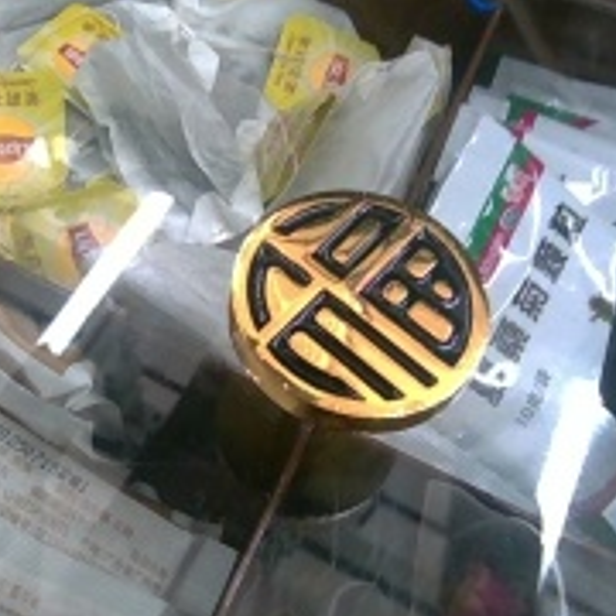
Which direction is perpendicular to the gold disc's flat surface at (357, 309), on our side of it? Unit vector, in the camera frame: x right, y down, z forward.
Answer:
x=0.13, y=-0.43, z=-0.89
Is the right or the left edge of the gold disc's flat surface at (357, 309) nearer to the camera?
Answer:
Left.
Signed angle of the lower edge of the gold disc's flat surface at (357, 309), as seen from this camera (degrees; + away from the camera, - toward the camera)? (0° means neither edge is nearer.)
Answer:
-26
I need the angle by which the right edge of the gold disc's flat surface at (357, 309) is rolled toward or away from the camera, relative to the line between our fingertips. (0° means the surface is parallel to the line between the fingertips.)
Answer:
2 deg away.
